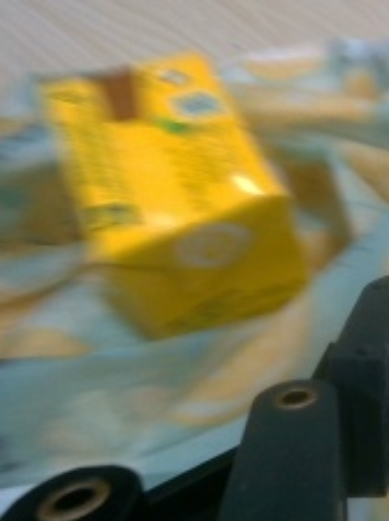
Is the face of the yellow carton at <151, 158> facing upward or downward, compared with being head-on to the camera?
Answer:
Upward
